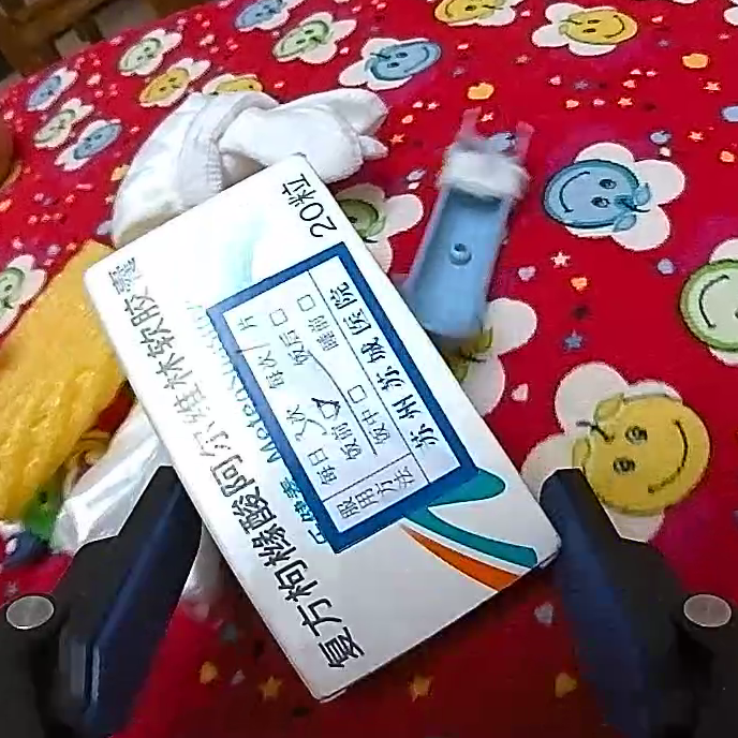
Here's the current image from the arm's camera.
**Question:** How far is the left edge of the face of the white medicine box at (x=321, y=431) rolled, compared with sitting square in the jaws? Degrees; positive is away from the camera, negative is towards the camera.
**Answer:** -2

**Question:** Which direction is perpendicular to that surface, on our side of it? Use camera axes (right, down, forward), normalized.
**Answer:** x=0.03, y=-0.22, z=-0.97

